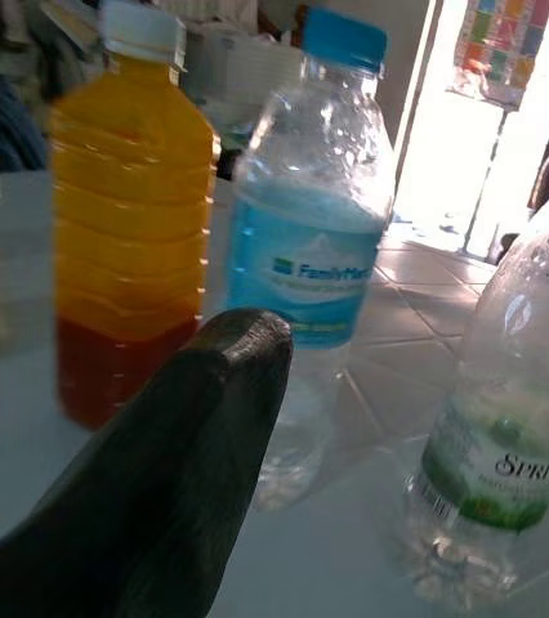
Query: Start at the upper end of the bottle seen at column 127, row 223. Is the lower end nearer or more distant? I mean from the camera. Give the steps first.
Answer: Ends: lower column 107, row 426; upper column 148, row 7
Axis, upper to lower (right, down, forward): (-0.19, 0.89, 0.42)
Result: More distant
